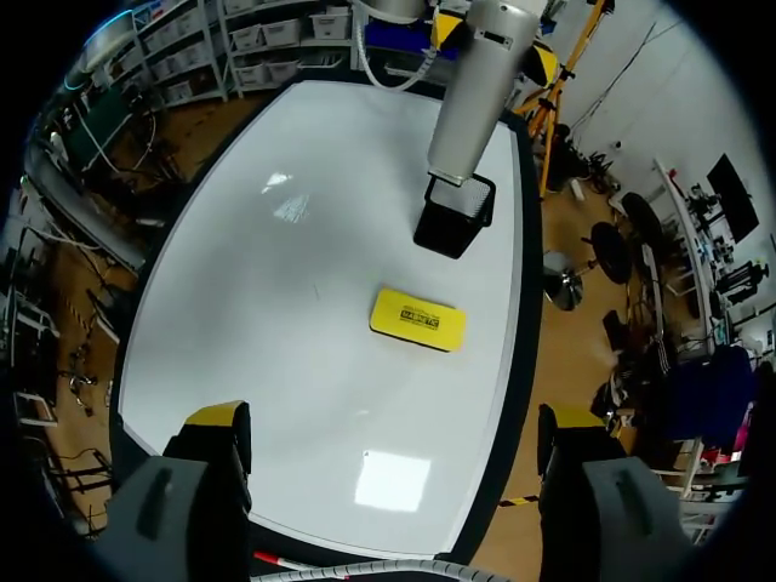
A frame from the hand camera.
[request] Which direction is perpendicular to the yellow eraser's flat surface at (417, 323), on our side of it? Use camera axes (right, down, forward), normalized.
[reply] x=0.08, y=-0.30, z=-0.95
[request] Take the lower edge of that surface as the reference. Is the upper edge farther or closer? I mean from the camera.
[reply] Farther.
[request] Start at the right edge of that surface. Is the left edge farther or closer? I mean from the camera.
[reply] Closer.
